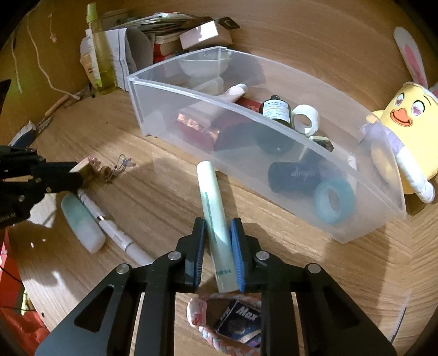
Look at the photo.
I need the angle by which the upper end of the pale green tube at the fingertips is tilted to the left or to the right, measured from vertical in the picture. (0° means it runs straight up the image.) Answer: 11 degrees left
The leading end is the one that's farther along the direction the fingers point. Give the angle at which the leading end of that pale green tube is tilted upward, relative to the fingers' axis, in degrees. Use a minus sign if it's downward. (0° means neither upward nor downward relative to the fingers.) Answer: 39
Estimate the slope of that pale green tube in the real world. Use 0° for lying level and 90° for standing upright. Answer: 2 degrees
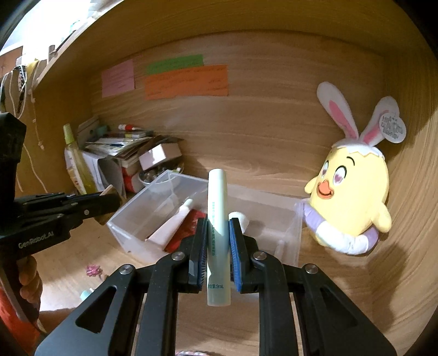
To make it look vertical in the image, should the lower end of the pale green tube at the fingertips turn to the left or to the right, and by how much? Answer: turn it 2 degrees left
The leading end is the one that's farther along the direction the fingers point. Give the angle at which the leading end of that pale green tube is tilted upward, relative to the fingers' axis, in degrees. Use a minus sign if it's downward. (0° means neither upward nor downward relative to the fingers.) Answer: 41
